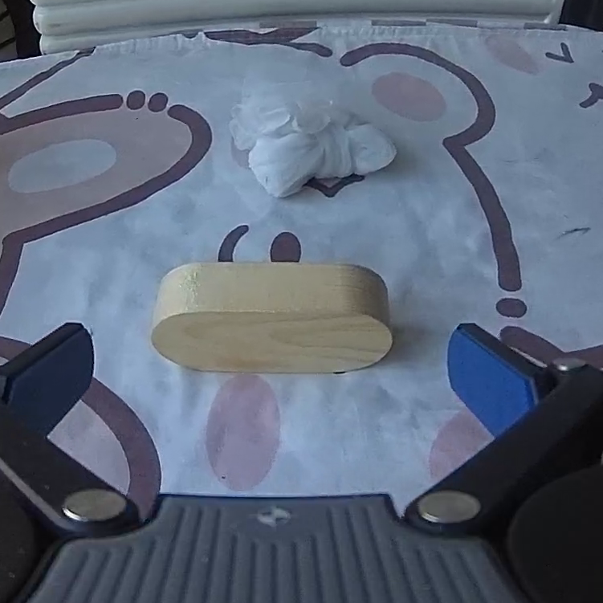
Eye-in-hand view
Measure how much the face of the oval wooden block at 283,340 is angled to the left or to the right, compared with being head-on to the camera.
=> 0 deg.
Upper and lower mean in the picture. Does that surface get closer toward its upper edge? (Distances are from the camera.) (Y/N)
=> Y
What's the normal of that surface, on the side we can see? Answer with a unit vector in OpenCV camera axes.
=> x=0.02, y=0.76, z=-0.65
